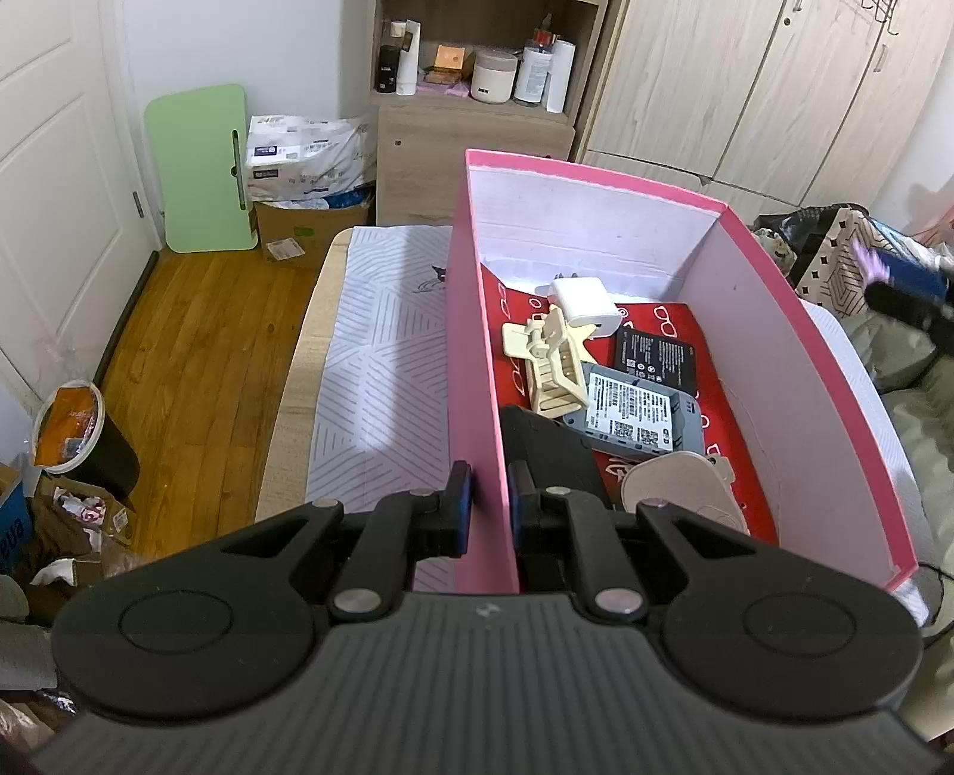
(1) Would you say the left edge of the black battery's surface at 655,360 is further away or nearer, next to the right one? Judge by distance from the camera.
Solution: nearer
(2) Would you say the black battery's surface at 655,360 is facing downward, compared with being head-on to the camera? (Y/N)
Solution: N
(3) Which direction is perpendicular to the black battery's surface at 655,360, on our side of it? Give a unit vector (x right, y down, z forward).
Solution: [0.08, -0.55, -0.83]
